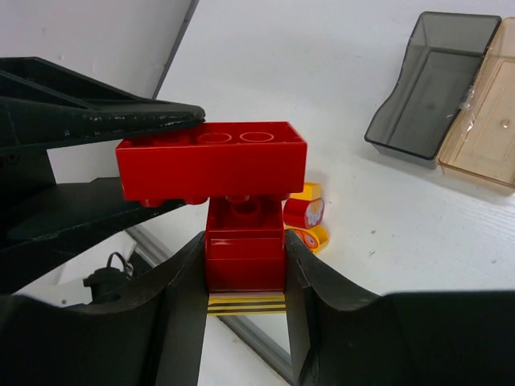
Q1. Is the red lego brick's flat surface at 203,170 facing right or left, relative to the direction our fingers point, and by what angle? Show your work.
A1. Normal (right, down, forward): (0.10, 0.46, -0.88)
Fingers: (0.00, -0.76, 0.65)
Result: 7° right

